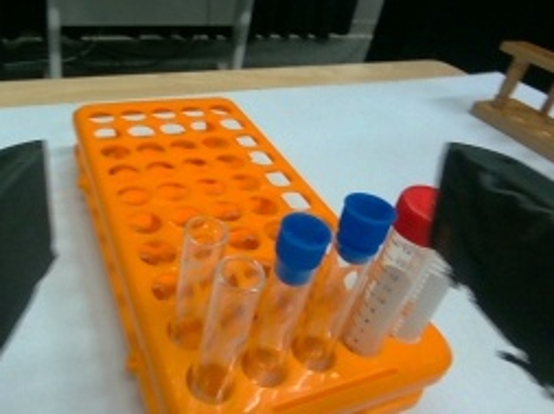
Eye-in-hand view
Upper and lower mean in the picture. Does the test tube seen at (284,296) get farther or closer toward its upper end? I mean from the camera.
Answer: closer
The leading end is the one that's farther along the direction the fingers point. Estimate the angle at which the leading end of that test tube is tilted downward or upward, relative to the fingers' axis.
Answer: downward by 73 degrees
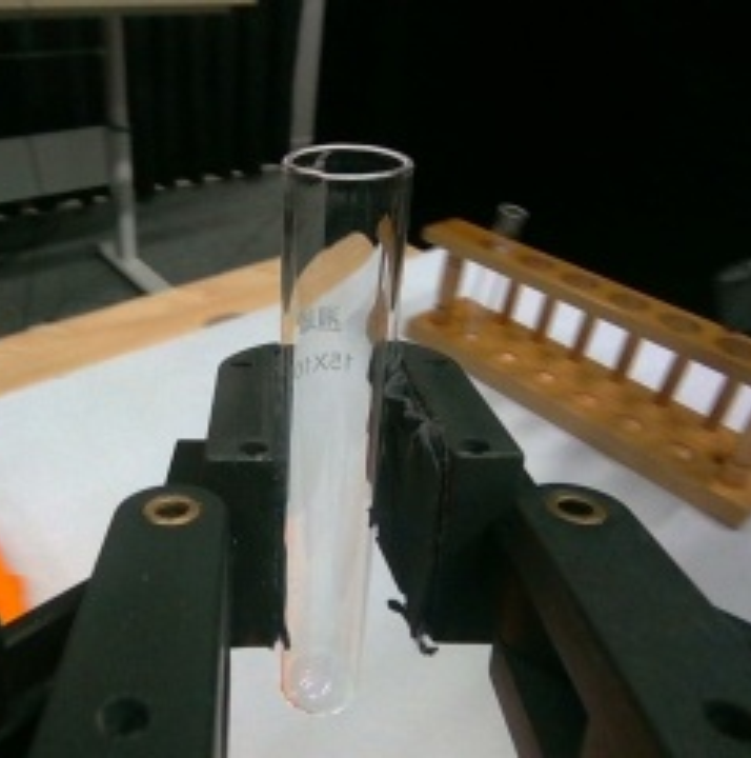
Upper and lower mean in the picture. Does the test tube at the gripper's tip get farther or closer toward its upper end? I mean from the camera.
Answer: closer
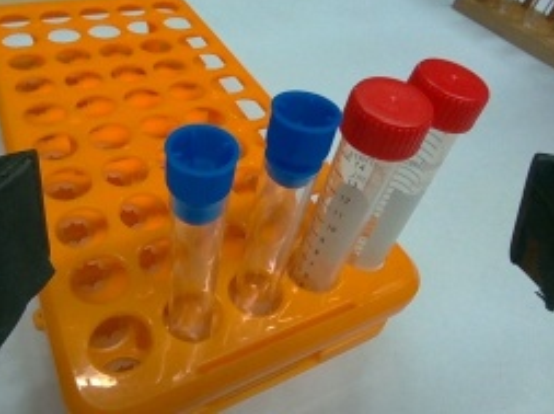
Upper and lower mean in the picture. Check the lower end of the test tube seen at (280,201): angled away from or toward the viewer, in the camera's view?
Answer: away from the viewer
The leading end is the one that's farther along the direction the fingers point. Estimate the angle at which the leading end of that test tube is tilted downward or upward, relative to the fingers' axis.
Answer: downward by 65 degrees
